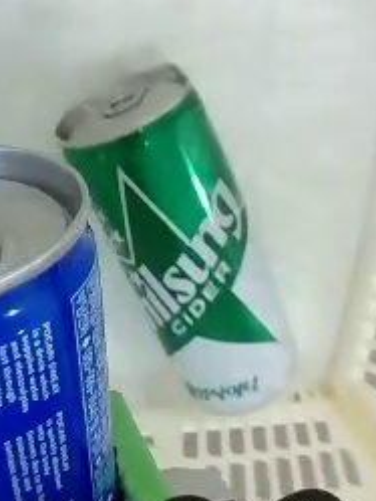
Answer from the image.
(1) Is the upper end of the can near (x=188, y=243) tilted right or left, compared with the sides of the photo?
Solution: left
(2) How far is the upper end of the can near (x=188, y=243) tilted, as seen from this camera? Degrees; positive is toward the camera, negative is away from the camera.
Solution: 30
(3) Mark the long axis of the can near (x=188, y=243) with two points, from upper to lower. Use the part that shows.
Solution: (x=117, y=83) and (x=250, y=408)
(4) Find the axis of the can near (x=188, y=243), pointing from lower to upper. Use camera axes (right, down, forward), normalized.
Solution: (-0.34, -0.81, -0.47)
